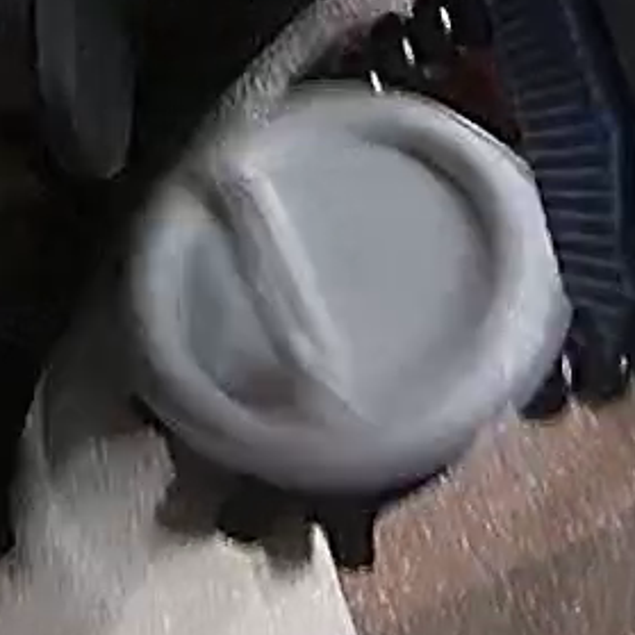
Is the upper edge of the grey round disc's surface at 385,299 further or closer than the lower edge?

further

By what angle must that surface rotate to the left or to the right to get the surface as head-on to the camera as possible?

turn it 4 degrees left

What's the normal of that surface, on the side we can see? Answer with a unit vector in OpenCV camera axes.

(0.02, -0.26, -0.96)

